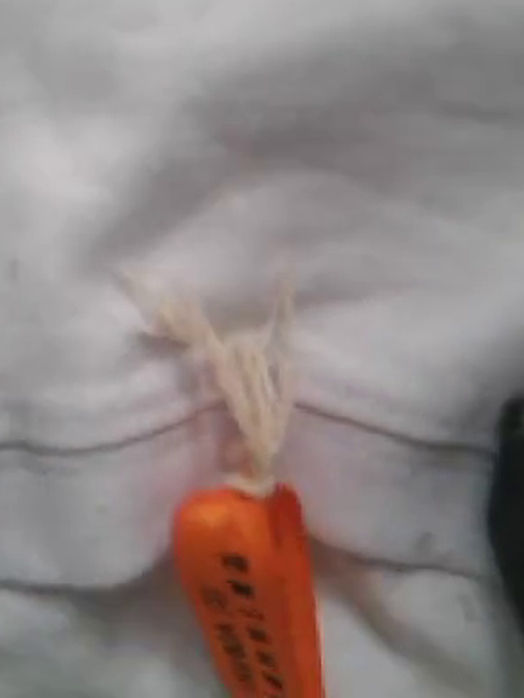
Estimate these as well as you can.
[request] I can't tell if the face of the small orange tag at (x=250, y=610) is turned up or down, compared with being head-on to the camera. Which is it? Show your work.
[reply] Normal (right, down, forward): [-0.20, 0.53, -0.83]
Result: Down.
